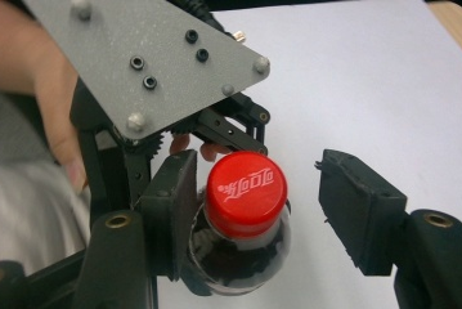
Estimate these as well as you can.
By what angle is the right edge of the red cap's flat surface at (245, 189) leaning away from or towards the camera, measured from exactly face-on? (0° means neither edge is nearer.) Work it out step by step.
Normal (right, down, forward): x=0.04, y=-0.38, z=-0.92
Result: 5 degrees away
